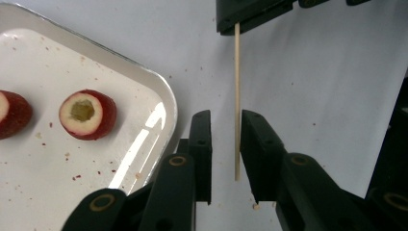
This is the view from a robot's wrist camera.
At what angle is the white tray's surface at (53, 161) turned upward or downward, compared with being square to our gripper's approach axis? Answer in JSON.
{"direction": "up", "degrees": 25}
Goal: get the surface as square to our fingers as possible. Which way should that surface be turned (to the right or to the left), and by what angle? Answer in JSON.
{"turn": "left", "degrees": 4}
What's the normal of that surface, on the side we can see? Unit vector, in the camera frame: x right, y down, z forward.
(0.06, -0.13, -0.99)
